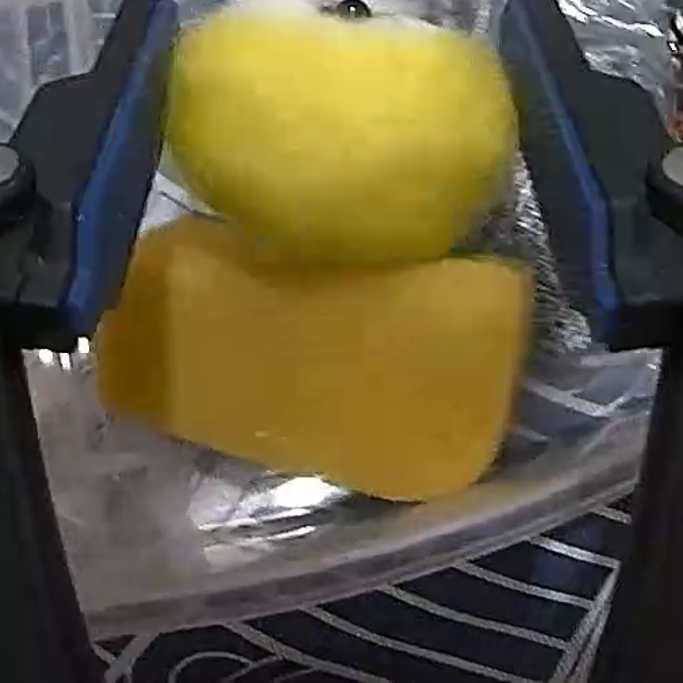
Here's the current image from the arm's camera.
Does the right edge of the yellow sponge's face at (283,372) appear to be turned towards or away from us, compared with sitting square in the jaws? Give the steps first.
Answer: Normal (right, down, forward): [-0.33, 0.24, -0.91]
Line between the fingertips: [1.00, 0.00, 0.01]
Result: Towards us
